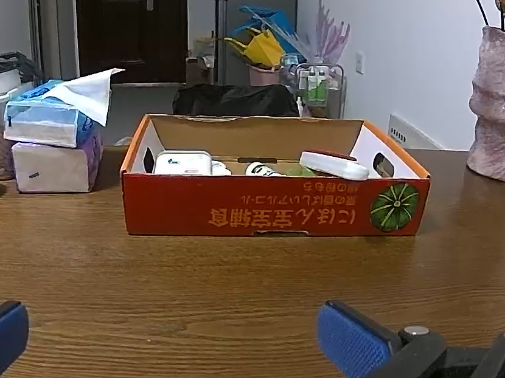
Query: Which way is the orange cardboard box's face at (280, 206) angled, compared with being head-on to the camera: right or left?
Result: right
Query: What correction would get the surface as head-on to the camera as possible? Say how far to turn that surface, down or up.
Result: turn it 30° up
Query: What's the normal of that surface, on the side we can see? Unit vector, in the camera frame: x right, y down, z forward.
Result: x=0.10, y=0.46, z=-0.88
